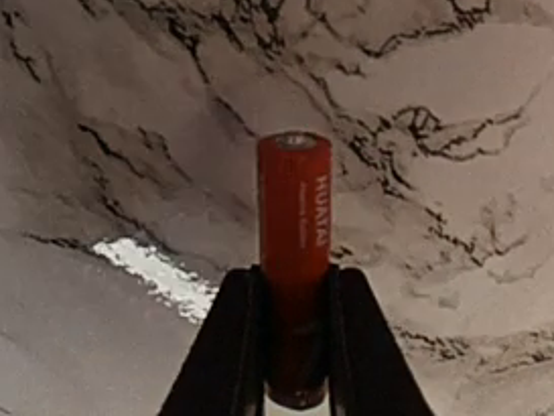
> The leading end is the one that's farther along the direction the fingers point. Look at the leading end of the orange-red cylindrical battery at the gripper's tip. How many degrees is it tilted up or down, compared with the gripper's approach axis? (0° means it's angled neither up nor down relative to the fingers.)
65 deg up
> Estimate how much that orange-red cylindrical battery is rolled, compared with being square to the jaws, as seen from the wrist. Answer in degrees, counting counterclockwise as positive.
0
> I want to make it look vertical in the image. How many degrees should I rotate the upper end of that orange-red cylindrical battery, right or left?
Turn it 1 deg right
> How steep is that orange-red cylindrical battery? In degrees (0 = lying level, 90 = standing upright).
11 deg
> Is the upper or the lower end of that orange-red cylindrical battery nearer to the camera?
The upper end
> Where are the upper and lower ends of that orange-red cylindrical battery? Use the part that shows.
(293, 132) and (297, 409)
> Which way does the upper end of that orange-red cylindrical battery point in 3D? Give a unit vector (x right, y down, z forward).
(-0.02, -0.94, -0.35)
